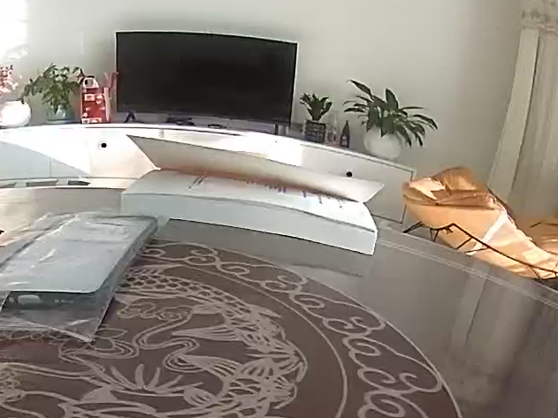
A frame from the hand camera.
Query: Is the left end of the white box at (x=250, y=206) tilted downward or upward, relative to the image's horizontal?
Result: up
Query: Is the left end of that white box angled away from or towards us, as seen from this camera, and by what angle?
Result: away by 5 degrees
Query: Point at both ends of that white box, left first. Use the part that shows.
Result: (x=121, y=192) and (x=377, y=234)
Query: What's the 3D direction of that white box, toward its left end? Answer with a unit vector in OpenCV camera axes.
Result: x=-0.99, y=-0.16, z=0.04
